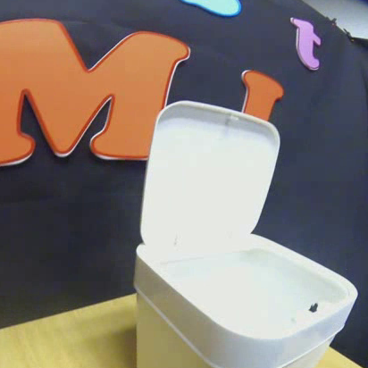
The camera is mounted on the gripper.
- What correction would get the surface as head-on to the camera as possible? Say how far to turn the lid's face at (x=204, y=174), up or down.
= Turn it up by 16 deg.
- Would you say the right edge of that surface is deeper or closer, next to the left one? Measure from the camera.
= Deeper.
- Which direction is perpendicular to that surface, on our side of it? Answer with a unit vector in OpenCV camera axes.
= [0.53, 0.25, -0.81]
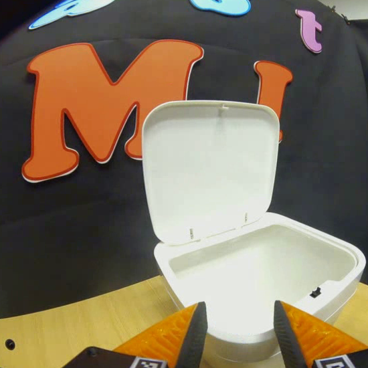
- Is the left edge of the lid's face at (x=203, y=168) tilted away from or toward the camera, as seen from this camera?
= Toward the camera.
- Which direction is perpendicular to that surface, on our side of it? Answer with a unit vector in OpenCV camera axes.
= [0.35, 0.27, -0.90]
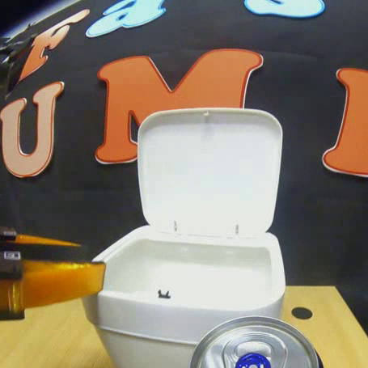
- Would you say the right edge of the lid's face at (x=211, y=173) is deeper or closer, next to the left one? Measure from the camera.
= Closer.
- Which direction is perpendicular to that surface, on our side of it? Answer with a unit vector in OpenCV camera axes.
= [-0.33, 0.18, -0.93]
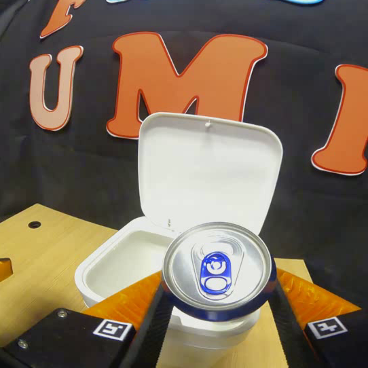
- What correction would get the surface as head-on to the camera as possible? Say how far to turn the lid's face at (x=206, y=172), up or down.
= Turn it up by 19 deg.
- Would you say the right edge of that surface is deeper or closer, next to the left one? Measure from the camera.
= Closer.
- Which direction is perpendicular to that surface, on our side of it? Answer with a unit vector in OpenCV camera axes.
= [-0.37, 0.36, -0.86]
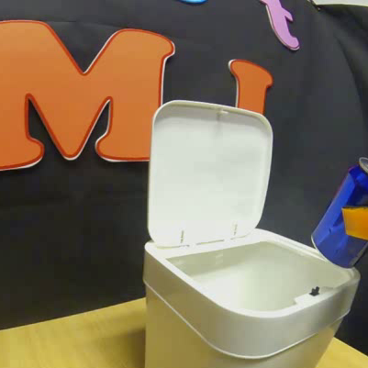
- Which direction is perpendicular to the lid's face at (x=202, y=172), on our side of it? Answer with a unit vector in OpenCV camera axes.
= [0.53, 0.20, -0.83]
